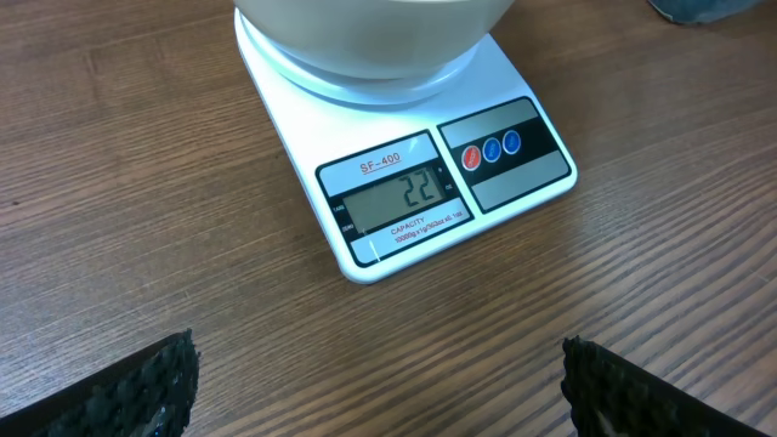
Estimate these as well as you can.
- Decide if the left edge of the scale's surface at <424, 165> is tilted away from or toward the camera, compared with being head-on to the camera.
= toward the camera
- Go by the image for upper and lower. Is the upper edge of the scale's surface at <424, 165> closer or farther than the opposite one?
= farther
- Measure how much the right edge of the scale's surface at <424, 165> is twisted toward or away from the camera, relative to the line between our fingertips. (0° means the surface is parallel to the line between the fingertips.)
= away from the camera by 12 degrees
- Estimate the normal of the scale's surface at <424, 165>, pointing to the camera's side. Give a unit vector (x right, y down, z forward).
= [0.21, -0.30, -0.93]
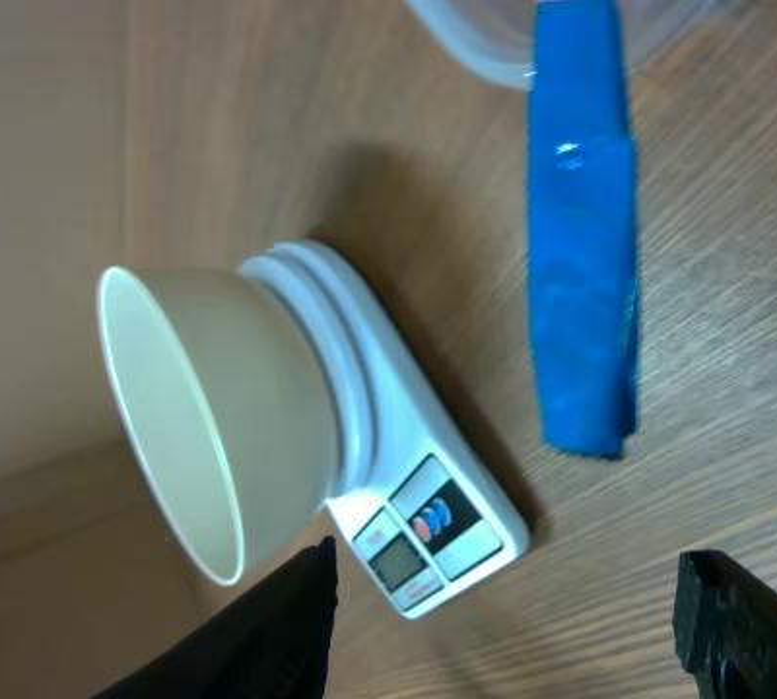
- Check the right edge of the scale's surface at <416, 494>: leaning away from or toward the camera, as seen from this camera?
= toward the camera
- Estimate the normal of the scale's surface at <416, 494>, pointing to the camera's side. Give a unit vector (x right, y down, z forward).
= [-0.75, 0.37, -0.54]
